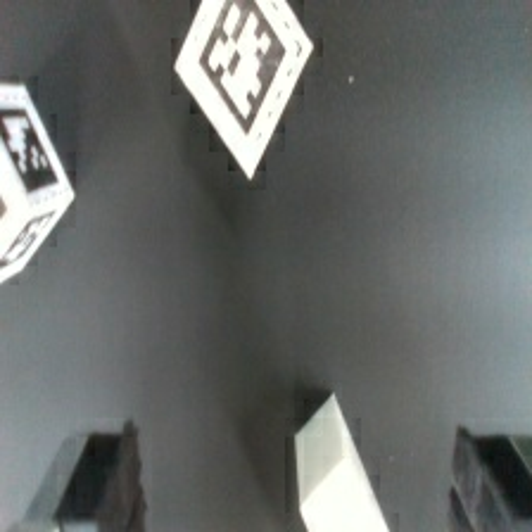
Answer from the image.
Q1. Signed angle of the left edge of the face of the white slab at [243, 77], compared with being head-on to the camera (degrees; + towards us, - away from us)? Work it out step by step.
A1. Normal (right, down, forward): [-0.02, 0.20, -0.98]
Result: -4

